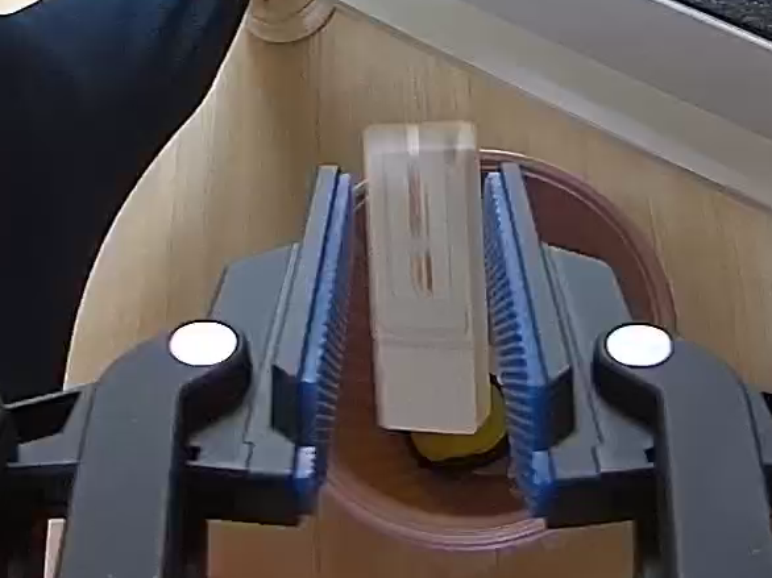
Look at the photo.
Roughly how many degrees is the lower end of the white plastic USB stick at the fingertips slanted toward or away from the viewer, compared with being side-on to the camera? 3 degrees away from the viewer
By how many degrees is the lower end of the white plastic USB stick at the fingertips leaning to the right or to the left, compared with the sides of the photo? 2 degrees to the right
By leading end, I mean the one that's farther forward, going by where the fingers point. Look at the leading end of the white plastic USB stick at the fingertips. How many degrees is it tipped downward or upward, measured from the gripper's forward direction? 58 degrees upward
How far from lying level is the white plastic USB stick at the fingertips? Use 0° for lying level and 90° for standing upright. 15 degrees
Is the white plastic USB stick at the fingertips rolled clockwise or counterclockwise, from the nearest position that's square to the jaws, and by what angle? 2 degrees counterclockwise
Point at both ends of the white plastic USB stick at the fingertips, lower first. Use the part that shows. (437, 434) and (426, 124)
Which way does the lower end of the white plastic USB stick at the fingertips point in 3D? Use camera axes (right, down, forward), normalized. x=0.03, y=1.00, z=0.07
